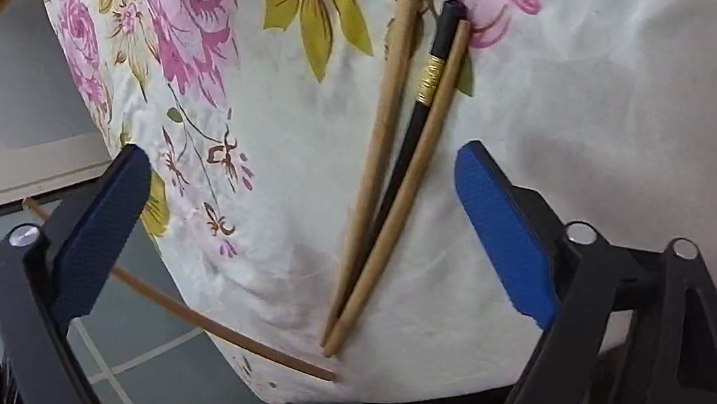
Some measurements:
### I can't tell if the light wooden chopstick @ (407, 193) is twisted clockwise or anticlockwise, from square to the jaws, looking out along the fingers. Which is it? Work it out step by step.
Ends: lower (327, 356); upper (467, 20)
Axis, upper to lower (right, down, forward): x=-0.24, y=0.73, z=0.64
Fingers: x=-0.12, y=-0.61, z=0.79
Result: clockwise

